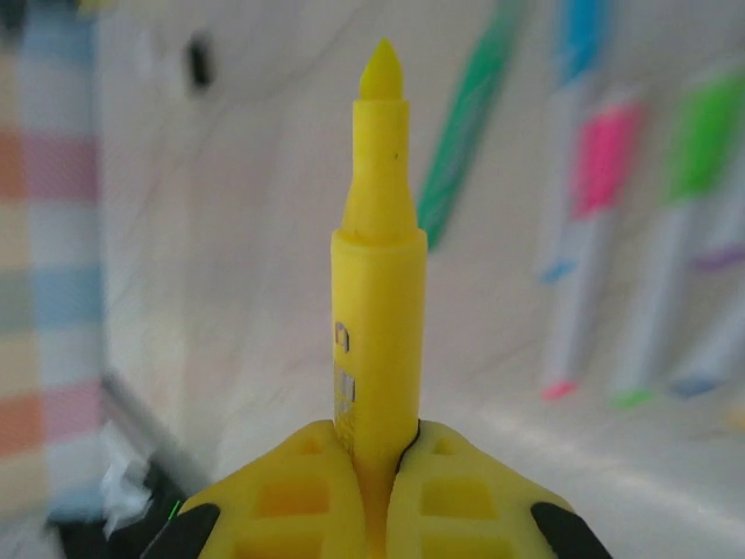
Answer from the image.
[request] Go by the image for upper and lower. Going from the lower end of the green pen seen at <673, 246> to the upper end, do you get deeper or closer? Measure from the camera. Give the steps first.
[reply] Ends: upper <724, 60>; lower <628, 408>
Axis, lower to upper (right, down, forward): (0.05, -0.95, -0.32)
Result: Closer.
